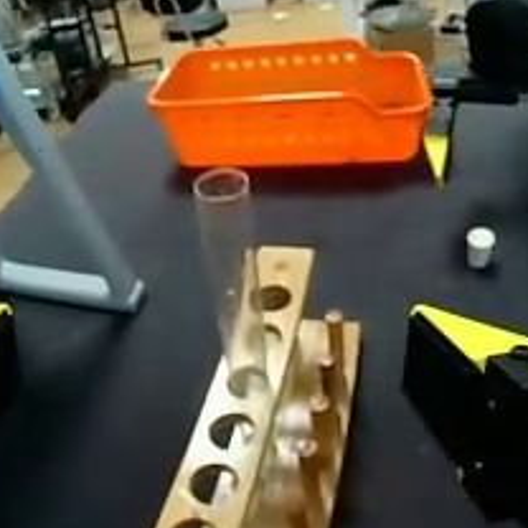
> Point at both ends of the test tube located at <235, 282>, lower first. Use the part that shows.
<254, 395> and <215, 168>
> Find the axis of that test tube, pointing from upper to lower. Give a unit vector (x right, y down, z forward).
[0.09, 0.73, 0.68]
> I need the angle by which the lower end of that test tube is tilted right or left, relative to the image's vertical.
Right by 10 degrees
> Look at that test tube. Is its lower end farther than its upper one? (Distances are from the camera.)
Yep
